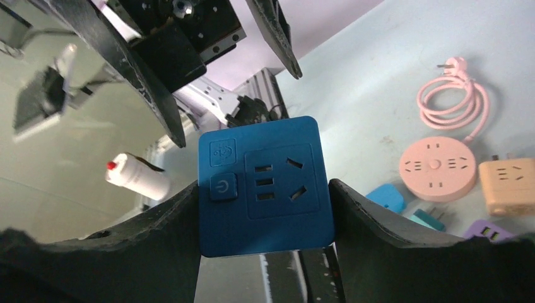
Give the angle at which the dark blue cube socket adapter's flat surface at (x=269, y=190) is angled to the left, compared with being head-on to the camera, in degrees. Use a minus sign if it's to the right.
8
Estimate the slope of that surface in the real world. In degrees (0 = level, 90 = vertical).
29°
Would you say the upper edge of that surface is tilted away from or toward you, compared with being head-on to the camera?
away
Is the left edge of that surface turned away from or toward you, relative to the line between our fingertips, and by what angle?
away by 7°
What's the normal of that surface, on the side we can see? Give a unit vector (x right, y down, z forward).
x=-0.15, y=-0.35, z=-0.93
